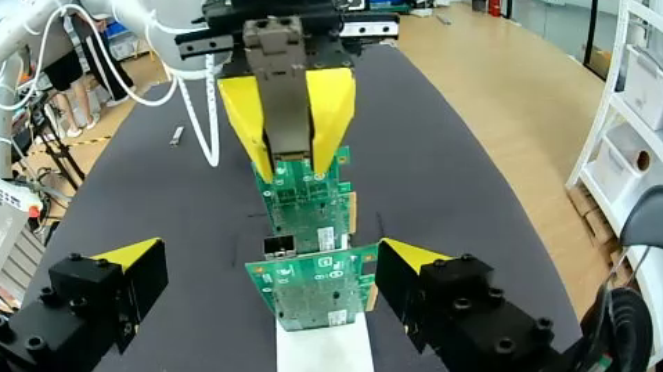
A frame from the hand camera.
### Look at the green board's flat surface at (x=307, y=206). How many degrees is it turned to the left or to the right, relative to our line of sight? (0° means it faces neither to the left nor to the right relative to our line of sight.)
10 deg right

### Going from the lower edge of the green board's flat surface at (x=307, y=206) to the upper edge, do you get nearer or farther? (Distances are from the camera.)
Nearer

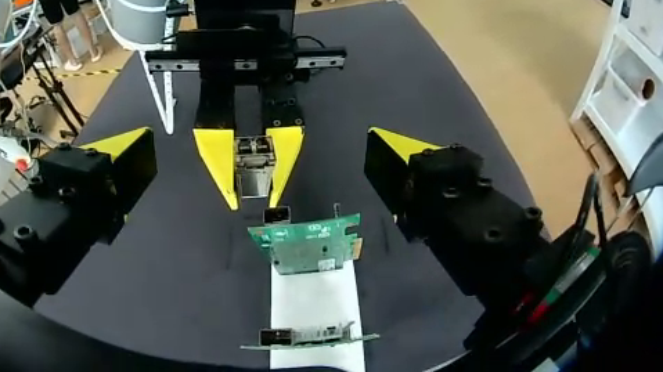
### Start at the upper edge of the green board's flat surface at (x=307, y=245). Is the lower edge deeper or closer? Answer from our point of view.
Deeper

